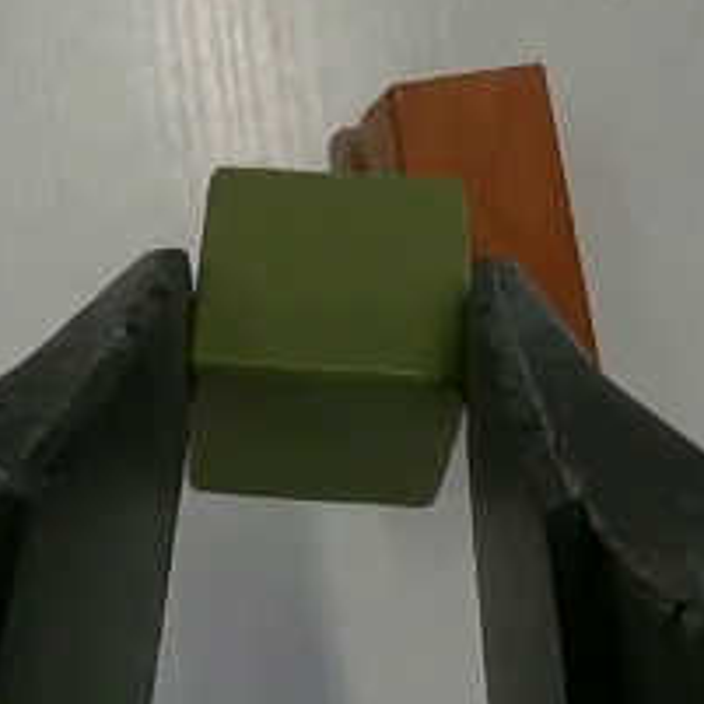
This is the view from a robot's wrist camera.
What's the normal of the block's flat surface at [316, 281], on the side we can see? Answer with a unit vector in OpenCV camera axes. x=0.10, y=-0.50, z=-0.86
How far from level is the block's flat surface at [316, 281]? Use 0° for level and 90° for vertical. 32 deg
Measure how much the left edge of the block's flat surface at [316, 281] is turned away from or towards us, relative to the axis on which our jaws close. towards us by 7 deg
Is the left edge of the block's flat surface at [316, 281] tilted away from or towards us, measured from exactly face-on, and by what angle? towards us by 5 deg
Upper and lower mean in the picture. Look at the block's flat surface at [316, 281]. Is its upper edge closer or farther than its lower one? farther
